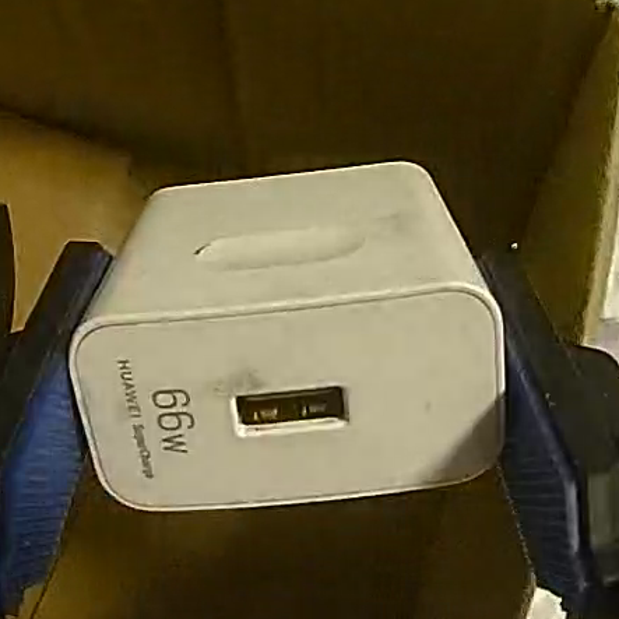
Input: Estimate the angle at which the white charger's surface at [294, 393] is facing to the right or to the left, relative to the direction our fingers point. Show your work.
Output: Normal (right, down, forward): (0.01, 0.41, -0.91)
Fingers: (-0.02, -0.54, 0.84)
Result: To the left by 1 deg
